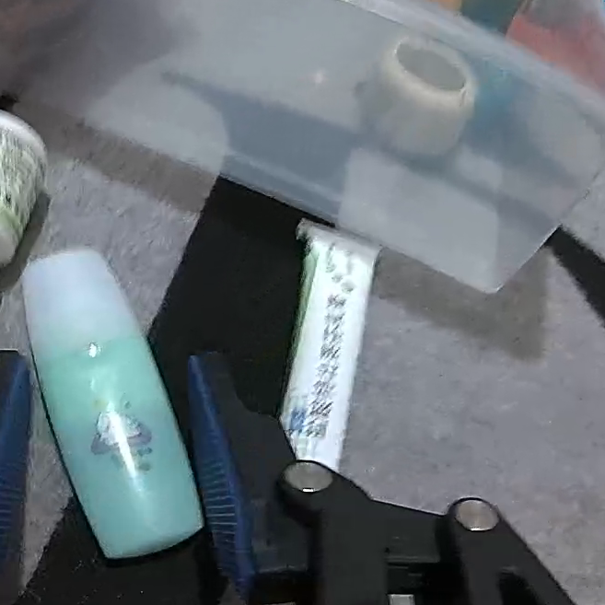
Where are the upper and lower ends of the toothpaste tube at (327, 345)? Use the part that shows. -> (343, 224) and (303, 465)
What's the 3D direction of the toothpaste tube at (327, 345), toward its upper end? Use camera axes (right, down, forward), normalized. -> [0.15, -0.78, 0.61]
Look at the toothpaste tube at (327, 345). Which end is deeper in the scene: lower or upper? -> Upper
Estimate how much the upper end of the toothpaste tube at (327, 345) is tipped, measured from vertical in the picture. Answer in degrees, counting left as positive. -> -10
